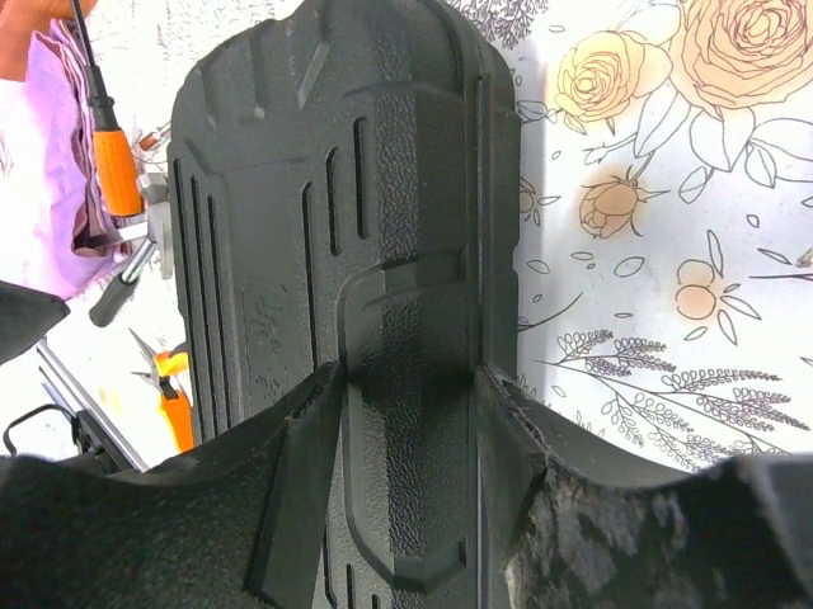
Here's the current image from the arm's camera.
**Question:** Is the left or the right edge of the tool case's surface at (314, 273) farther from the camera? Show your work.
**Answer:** Normal (right, down, forward): [-0.67, 0.14, -0.73]
Result: Left.

